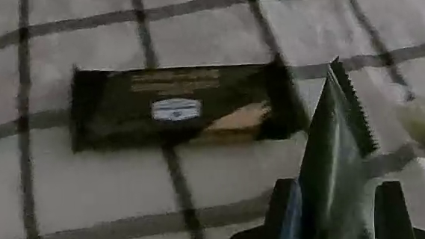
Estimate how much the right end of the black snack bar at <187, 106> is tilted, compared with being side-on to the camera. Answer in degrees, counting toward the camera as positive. -1
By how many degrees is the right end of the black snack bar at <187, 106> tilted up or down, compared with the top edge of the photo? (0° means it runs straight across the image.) up by 3 degrees
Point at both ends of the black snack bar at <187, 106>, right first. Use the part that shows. <304, 99> and <70, 113>
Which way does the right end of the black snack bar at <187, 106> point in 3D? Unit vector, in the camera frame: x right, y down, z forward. [0.99, -0.07, 0.08]
